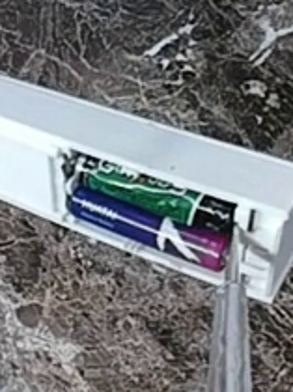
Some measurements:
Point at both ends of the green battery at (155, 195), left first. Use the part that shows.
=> (77, 167) and (233, 222)
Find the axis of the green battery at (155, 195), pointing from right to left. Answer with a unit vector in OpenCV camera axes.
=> [-0.88, -0.31, 0.36]
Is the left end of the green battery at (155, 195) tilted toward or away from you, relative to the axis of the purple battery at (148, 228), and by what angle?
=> 0 degrees
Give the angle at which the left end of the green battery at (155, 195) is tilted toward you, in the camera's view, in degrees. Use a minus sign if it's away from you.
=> -21
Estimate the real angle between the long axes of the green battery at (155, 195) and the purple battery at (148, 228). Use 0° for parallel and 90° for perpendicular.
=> 1 degree
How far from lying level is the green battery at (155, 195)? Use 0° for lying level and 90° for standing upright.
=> 4 degrees
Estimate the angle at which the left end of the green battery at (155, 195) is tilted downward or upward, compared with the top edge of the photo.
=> 19 degrees upward
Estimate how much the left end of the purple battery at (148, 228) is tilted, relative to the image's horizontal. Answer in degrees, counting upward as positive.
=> 21
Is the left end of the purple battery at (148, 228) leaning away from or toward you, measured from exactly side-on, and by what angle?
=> 21 degrees away from me
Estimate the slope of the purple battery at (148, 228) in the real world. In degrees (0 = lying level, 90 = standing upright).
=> 4 degrees
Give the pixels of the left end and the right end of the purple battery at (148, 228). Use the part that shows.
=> (70, 197) and (227, 258)
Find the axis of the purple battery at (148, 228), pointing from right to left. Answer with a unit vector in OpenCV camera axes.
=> [-0.87, -0.32, 0.37]
